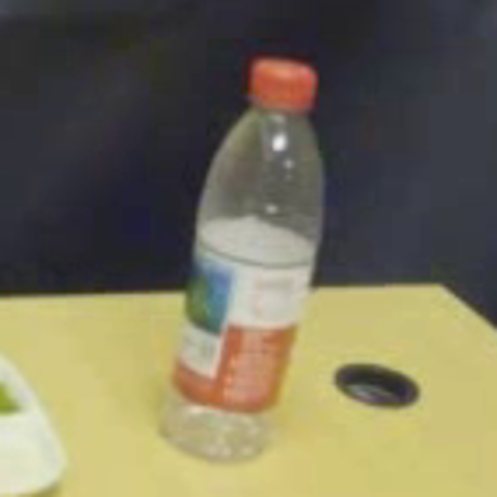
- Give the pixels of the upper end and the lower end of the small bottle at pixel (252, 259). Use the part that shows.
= (282, 59) and (209, 458)
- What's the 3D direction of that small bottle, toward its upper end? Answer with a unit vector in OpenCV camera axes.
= (0.16, -0.96, -0.22)
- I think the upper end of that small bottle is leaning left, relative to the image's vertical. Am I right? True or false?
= False.
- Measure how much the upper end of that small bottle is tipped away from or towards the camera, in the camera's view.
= 14 degrees towards.
